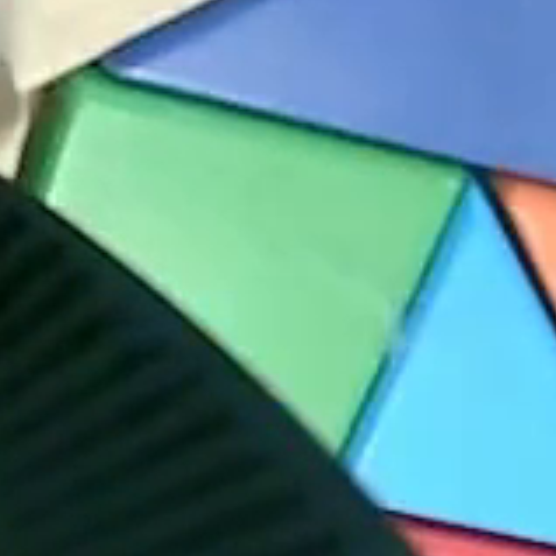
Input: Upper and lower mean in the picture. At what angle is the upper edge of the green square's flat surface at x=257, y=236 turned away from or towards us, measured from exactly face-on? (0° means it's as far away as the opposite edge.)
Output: 35 degrees towards
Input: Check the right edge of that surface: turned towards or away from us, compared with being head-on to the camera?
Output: away
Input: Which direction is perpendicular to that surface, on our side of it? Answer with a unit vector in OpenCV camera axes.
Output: x=0.18, y=0.59, z=-0.79
